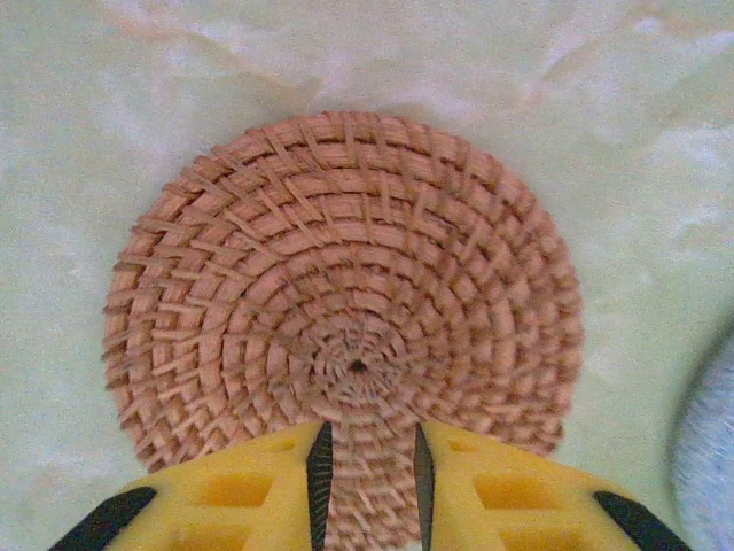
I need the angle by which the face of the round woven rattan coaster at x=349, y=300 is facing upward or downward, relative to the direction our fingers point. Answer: 13° up
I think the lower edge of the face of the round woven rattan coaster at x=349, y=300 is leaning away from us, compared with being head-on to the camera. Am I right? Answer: Yes
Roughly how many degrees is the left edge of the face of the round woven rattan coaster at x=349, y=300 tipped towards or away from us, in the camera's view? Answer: 0°
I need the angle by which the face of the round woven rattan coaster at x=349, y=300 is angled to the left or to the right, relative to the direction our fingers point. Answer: 4° right
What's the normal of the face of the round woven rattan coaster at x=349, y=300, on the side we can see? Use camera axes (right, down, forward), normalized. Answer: x=0.04, y=0.28, z=-0.96
